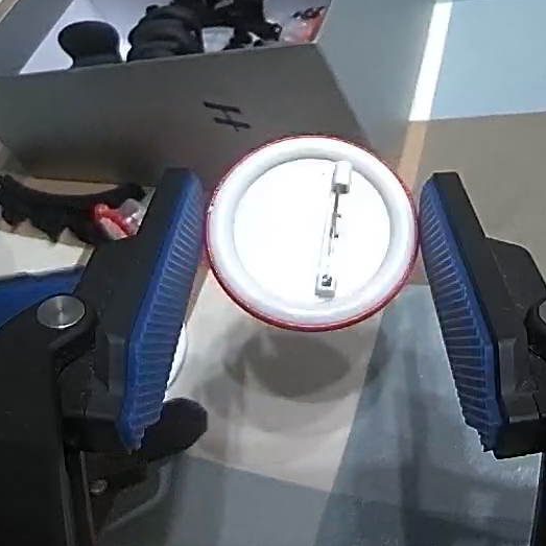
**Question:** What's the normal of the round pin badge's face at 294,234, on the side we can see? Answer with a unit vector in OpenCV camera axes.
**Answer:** (-0.11, -0.23, -0.97)

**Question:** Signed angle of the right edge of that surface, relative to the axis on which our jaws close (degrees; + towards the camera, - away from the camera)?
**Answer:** 3

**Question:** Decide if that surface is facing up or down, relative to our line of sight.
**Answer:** up

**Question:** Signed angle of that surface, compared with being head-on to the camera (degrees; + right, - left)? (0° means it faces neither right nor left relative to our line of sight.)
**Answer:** -5

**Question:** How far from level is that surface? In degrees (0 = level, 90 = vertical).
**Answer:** 26°

